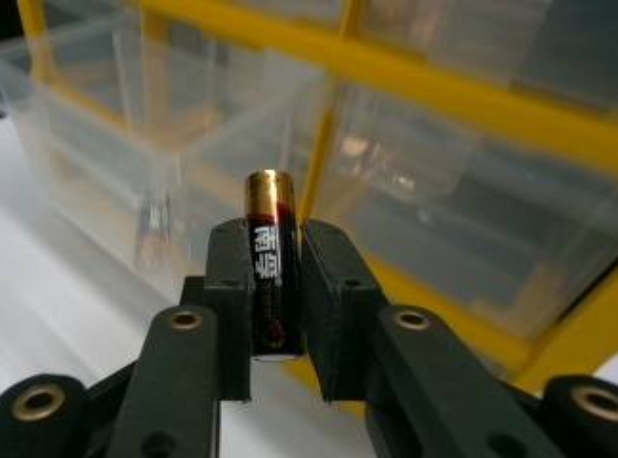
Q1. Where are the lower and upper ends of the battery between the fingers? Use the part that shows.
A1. x=279, y=360 and x=267, y=170

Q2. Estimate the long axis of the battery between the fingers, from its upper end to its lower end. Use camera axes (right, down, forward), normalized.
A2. x=0.09, y=0.90, z=-0.42

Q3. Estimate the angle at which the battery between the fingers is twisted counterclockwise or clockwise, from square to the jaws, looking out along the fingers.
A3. CCW by 2 degrees

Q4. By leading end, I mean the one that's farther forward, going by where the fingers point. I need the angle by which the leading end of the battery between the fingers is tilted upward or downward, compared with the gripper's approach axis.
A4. up by 48 degrees

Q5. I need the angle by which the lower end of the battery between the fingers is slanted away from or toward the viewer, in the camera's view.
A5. toward by 21 degrees

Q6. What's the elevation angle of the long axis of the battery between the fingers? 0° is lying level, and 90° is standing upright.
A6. 23 degrees

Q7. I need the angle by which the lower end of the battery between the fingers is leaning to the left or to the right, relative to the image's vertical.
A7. right by 3 degrees

